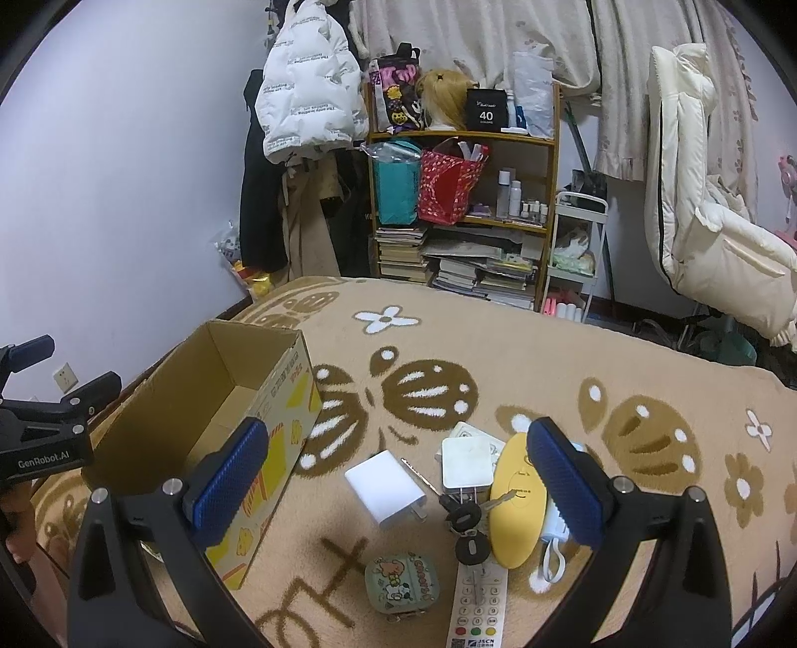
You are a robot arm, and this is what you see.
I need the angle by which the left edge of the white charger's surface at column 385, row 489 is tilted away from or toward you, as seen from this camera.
4° away

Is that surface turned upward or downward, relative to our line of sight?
up

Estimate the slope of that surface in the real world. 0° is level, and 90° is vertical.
1°

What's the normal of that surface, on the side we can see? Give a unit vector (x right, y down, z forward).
(-0.03, -0.83, -0.56)

